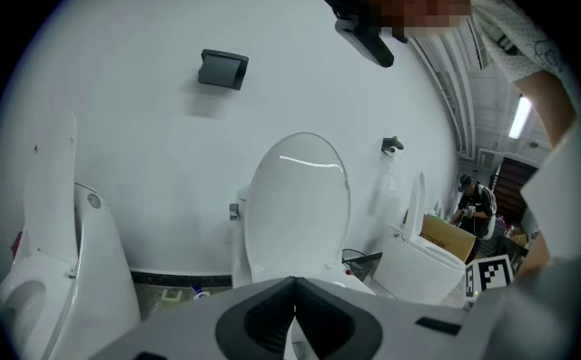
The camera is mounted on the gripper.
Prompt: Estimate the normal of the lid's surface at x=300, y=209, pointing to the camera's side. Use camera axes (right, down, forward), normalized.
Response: (0.41, -0.07, -0.91)

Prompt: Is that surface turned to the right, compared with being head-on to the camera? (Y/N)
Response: Y

